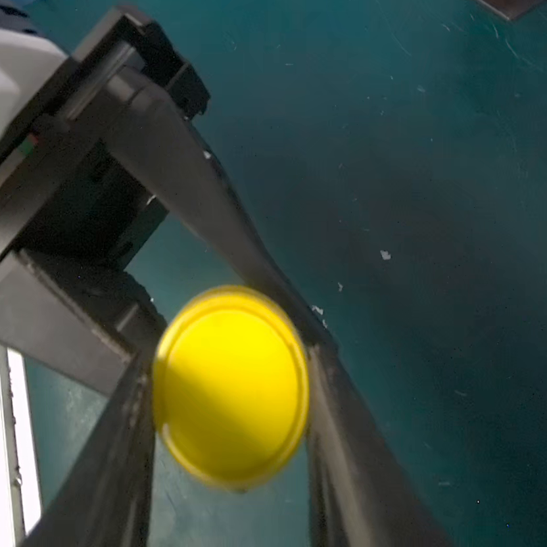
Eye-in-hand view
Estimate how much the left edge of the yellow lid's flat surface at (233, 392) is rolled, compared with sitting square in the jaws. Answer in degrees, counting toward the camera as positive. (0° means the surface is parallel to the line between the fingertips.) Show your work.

Normal (right, down, forward): x=0.09, y=0.07, z=-0.99
Line between the fingertips: x=0.99, y=-0.01, z=0.11
Result: -1

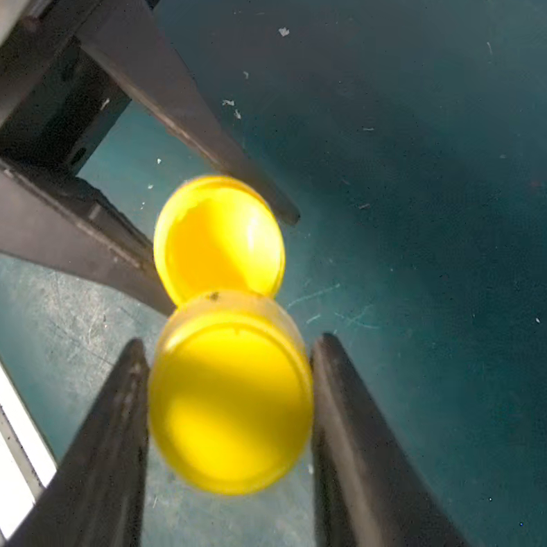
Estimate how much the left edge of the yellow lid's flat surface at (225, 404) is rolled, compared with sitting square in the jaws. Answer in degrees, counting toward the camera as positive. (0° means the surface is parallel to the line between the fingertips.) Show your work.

Normal (right, down, forward): x=0.06, y=0.33, z=-0.94
Line between the fingertips: x=0.99, y=-0.01, z=0.10
Result: -2

